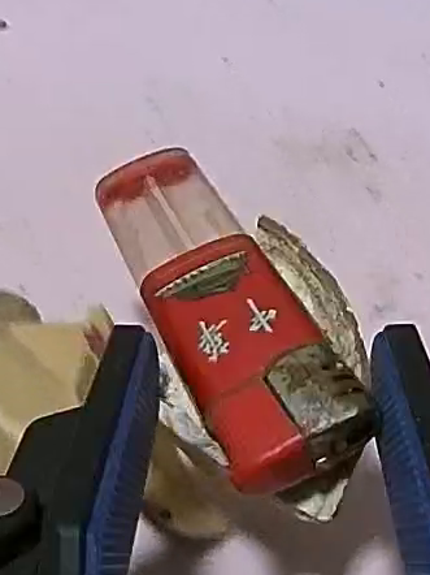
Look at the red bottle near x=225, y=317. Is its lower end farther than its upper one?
No.
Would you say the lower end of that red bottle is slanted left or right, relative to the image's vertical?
Right.
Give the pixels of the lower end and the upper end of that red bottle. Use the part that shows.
x=322, y=471 and x=132, y=159
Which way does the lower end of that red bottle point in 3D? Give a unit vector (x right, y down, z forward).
x=0.38, y=0.62, z=-0.68
